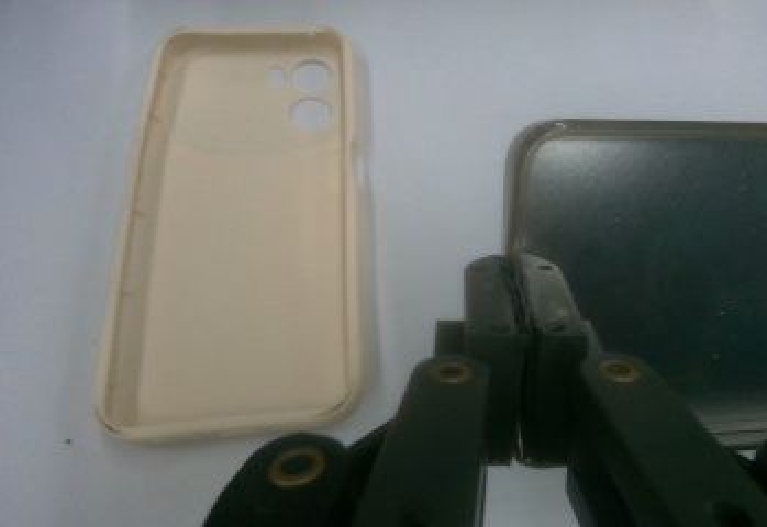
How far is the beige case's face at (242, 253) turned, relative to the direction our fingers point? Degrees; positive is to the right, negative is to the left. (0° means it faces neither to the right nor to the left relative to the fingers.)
6
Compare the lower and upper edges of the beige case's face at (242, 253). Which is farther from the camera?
the upper edge
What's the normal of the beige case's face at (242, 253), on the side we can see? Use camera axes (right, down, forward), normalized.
x=-0.07, y=-0.36, z=-0.93
